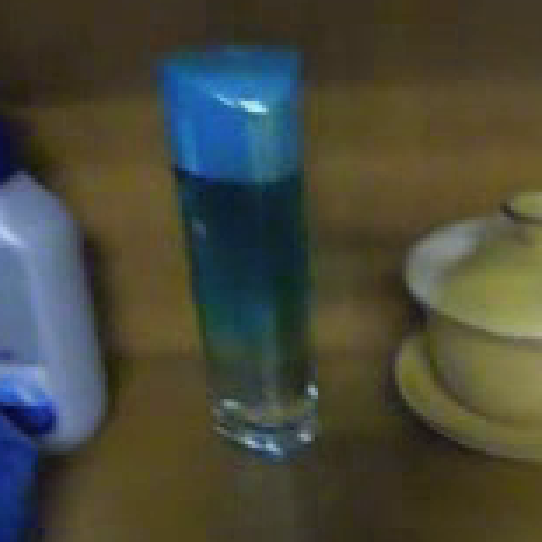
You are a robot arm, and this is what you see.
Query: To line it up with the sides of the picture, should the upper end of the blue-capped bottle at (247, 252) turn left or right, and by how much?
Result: Turn it right by 5°
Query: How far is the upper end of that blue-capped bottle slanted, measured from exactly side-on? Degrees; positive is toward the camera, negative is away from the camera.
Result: 33
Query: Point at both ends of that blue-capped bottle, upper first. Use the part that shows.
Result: (230, 47) and (267, 457)
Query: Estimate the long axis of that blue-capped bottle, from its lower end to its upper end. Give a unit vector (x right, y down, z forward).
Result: (-0.06, -0.84, -0.54)
